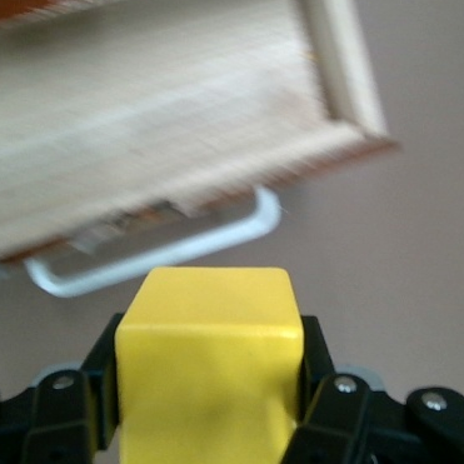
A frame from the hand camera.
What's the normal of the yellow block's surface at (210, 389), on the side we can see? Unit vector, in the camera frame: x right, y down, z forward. (-0.02, 0.22, -0.98)
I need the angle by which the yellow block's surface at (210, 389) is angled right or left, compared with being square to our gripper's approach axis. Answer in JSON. {"direction": "none", "degrees": 0}
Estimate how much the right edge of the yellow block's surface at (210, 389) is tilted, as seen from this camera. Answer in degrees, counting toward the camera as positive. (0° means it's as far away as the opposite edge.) 4
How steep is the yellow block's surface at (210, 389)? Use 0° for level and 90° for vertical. 8°.
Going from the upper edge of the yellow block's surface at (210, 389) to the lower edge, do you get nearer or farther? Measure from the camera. Farther.
